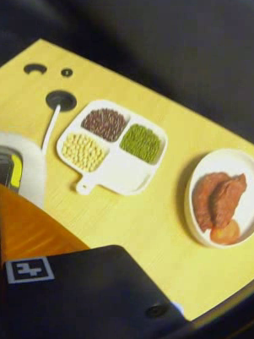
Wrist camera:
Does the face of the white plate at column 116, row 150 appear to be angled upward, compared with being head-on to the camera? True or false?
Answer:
true
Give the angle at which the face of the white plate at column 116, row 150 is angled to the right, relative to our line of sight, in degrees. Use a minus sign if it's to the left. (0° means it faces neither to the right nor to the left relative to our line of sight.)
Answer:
22
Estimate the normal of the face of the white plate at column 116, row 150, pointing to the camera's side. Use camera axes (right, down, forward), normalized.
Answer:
(0.36, -0.45, -0.82)
